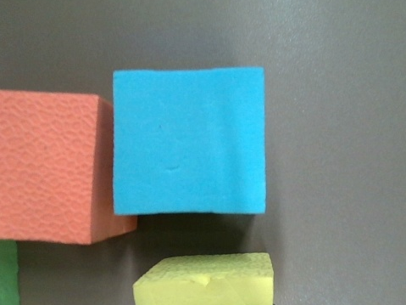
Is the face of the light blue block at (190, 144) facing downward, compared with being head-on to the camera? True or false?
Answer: false
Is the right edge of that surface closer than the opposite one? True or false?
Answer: true
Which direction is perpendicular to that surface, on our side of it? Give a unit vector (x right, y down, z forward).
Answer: (-0.10, -0.15, -0.98)
